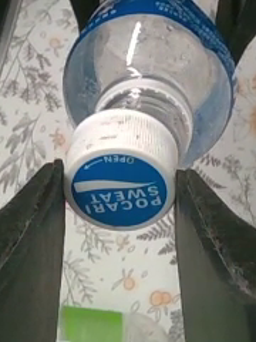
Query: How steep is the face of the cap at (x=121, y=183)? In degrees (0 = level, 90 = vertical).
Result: 57 degrees
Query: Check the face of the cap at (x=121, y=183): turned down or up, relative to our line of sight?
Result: down
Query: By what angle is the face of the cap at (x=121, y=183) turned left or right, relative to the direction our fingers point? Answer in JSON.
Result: {"direction": "left", "degrees": 3}
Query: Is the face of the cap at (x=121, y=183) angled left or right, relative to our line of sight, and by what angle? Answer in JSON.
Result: {"direction": "left", "degrees": 4}
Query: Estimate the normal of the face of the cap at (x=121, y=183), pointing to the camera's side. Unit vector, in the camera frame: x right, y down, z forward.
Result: [-0.05, 0.57, -0.82]
